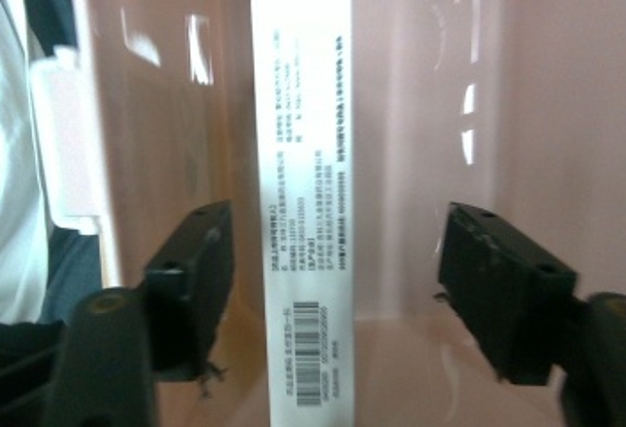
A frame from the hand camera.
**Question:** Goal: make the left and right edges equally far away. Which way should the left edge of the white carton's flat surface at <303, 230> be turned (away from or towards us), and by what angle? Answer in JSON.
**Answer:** {"turn": "none", "degrees": 0}

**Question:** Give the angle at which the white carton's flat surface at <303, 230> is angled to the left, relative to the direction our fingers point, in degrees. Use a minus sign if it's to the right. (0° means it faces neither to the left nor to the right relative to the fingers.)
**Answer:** 0

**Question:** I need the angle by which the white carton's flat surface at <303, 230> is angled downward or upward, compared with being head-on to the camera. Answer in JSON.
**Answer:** {"direction": "down", "degrees": 12}

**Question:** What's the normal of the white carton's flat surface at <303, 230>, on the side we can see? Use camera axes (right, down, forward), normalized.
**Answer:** (0.03, 0.17, -0.99)

